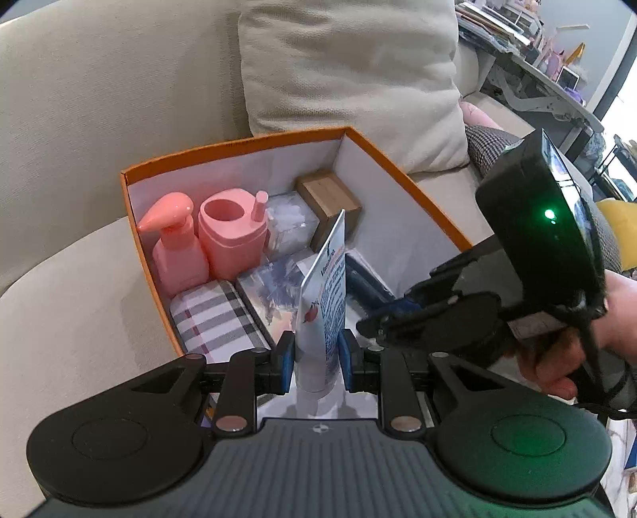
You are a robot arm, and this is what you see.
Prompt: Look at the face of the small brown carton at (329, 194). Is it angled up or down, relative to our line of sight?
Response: up

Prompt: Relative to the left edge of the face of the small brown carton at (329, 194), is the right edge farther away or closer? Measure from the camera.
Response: farther away

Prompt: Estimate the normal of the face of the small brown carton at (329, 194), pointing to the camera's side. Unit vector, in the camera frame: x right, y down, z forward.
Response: [0.25, -0.53, -0.81]

